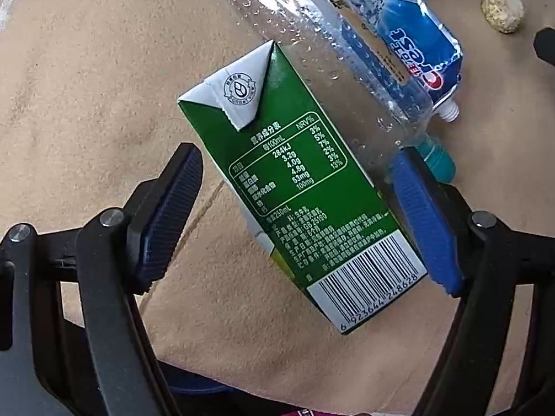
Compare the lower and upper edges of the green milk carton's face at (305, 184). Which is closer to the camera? the upper edge
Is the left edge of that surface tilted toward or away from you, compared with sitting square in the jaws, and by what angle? 0 degrees
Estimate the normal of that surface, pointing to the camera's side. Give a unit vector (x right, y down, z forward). (-0.04, 0.23, -0.97)
